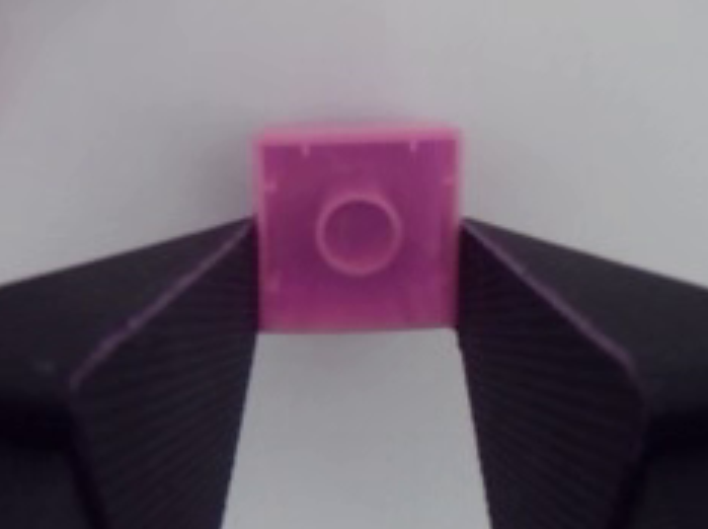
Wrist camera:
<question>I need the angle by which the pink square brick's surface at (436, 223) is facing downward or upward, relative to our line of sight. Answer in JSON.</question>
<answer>{"direction": "down", "degrees": 13}</answer>
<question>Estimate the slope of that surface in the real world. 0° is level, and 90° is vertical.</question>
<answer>0°.</answer>
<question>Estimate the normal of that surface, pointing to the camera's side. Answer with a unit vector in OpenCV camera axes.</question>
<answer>[0.04, 0.29, -0.96]</answer>
